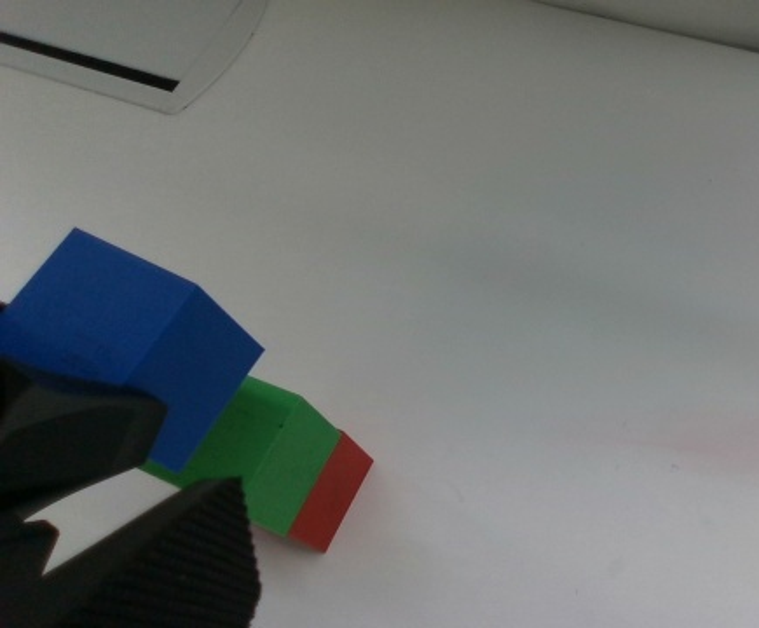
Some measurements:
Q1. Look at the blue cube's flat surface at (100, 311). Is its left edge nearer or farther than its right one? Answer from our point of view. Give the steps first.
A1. Normal (right, down, forward): [-0.21, -0.38, -0.90]
Result: Farther

